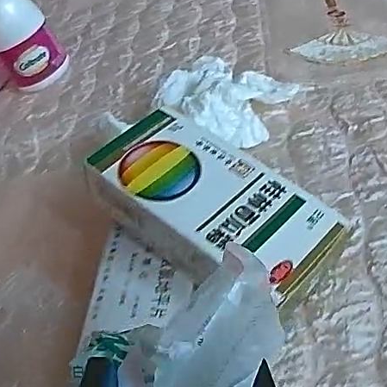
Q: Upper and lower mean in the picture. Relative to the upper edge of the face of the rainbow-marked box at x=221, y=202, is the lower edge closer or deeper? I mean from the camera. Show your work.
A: Normal (right, down, forward): (-0.01, -0.65, -0.76)
Result: closer
